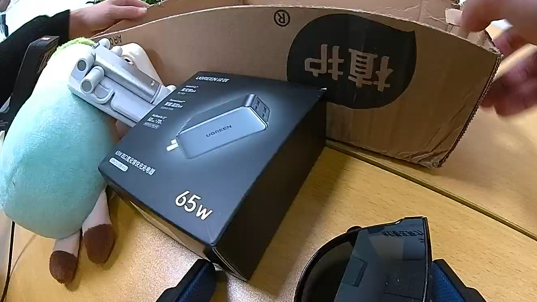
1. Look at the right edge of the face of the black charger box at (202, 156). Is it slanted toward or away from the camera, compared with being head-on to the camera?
toward
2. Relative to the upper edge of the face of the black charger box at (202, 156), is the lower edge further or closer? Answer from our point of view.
closer
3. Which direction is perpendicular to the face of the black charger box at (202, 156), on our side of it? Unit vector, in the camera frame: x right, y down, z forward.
(-0.16, -0.69, -0.70)
